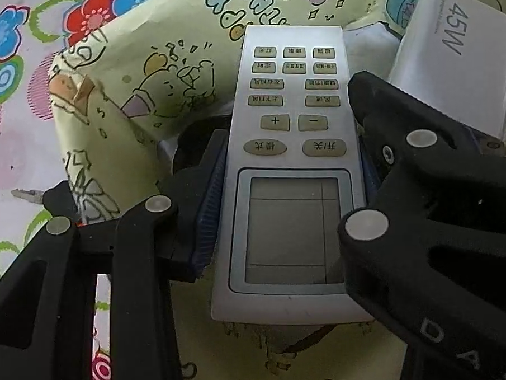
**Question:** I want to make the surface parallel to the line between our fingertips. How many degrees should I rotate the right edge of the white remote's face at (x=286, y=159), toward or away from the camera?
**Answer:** turn it away from the camera by 1°

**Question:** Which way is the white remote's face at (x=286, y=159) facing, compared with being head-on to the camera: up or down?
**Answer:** up

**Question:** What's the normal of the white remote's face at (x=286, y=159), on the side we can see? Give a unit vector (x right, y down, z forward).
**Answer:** x=-0.10, y=-0.34, z=-0.93

